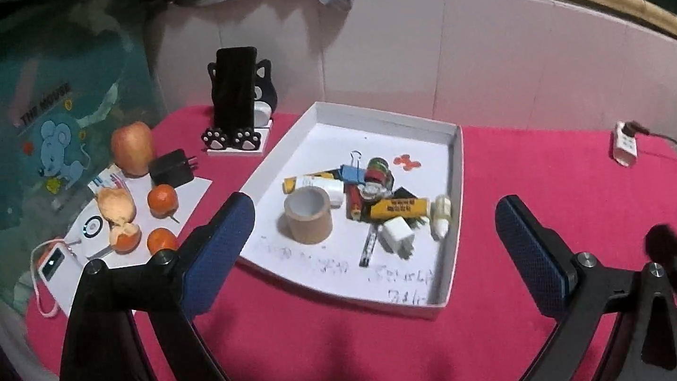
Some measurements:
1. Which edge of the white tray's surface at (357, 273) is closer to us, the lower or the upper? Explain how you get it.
Normal (right, down, forward): x=-0.05, y=-0.69, z=-0.73
Result: The lower edge
